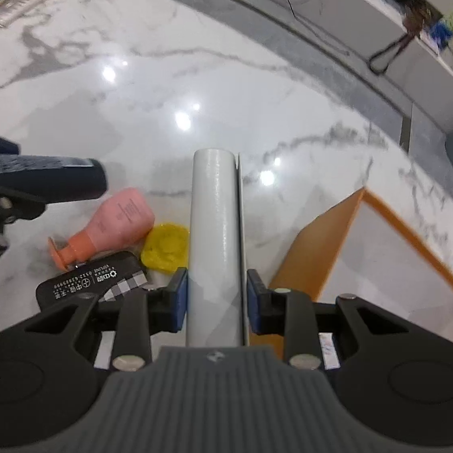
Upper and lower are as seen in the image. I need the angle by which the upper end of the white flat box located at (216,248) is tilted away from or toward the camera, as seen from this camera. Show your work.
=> Ends: upper (218,149); lower (215,347)
Axis, lower to upper (right, down, forward): [0.00, -0.90, 0.43]
Result: Away by 24°.
